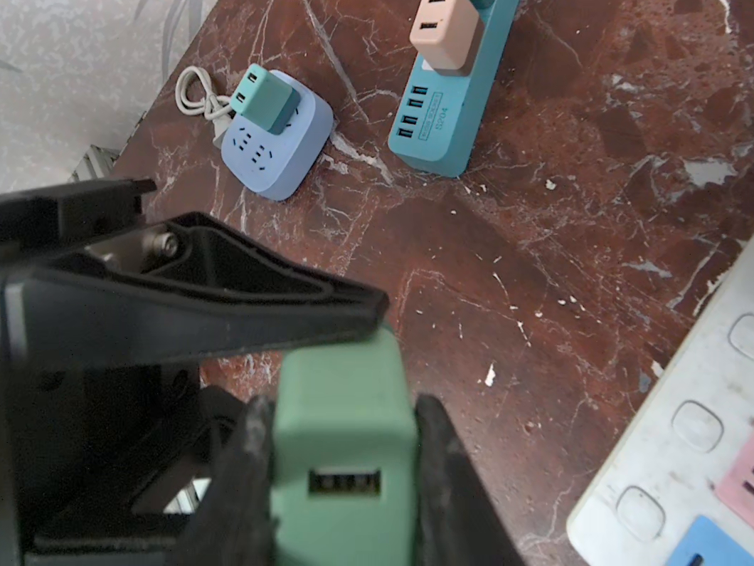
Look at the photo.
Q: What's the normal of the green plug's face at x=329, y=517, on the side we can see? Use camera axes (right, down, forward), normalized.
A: x=0.09, y=0.26, z=-0.96
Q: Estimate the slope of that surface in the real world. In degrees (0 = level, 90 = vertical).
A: 44°
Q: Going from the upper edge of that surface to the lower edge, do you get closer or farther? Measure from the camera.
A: farther
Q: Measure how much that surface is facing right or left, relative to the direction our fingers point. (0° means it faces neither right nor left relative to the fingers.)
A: 0°
